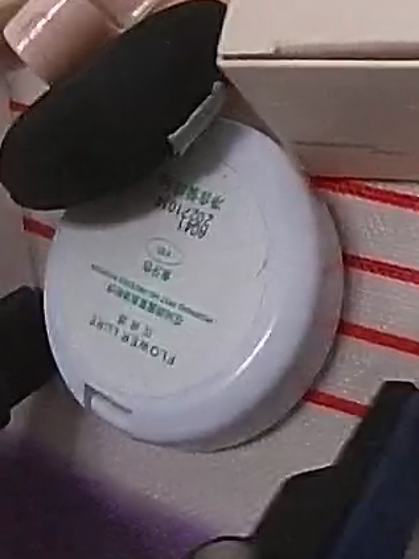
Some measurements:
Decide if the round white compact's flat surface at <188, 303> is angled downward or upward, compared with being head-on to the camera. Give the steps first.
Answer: Normal (right, down, forward): x=-0.43, y=-0.22, z=-0.88
Result: upward
